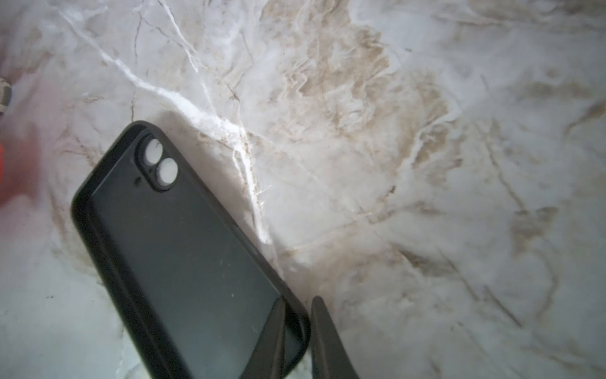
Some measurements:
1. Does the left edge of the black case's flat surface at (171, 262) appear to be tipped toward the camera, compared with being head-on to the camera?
no
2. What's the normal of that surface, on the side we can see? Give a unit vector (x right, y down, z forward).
x=-0.23, y=-0.15, z=-0.96
